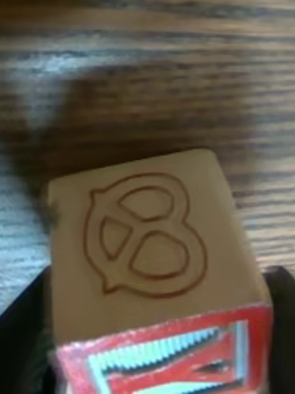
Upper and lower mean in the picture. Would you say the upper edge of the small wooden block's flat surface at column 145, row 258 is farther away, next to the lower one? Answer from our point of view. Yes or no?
yes

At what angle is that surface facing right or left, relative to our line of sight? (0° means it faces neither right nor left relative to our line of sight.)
6 degrees left

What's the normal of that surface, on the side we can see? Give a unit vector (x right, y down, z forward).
x=-0.09, y=-0.58, z=-0.81

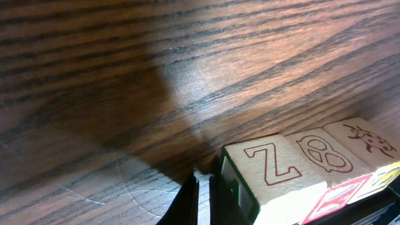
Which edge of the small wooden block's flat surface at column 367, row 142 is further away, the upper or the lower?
upper

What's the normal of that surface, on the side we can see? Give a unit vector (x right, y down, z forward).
x=0.06, y=-0.80, z=-0.60

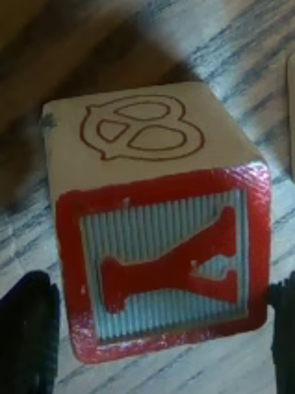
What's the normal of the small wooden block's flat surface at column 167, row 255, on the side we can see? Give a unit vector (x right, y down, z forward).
x=0.11, y=0.48, z=-0.87

